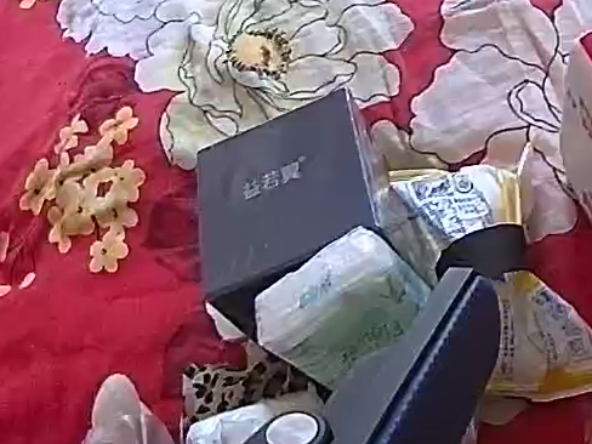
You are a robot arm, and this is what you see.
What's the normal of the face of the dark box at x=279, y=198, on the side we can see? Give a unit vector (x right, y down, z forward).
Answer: [-0.46, -0.53, -0.72]
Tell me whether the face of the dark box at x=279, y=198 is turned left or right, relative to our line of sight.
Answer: left
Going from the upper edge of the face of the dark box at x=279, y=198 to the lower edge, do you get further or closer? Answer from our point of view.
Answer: closer
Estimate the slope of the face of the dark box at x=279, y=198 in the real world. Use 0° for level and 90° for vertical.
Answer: 8 deg
